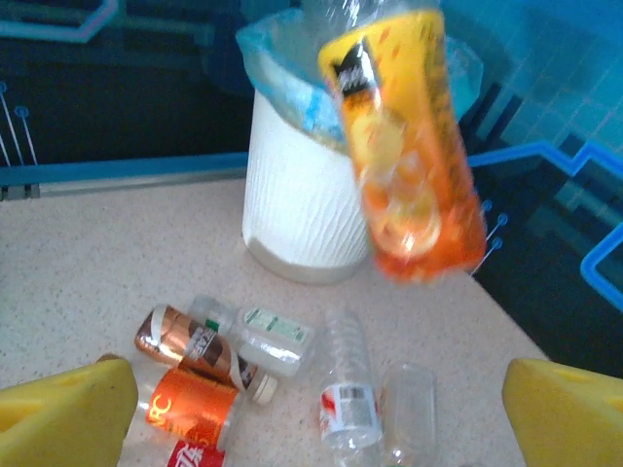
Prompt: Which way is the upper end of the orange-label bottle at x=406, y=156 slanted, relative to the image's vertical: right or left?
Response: Left.

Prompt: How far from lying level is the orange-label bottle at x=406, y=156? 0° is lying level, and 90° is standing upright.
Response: 48 degrees.

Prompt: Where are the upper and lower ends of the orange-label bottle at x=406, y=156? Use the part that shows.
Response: x=374, y=22 and x=436, y=279

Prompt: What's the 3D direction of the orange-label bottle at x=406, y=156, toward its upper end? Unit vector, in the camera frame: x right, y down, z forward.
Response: x=-0.30, y=-0.92, z=-0.24

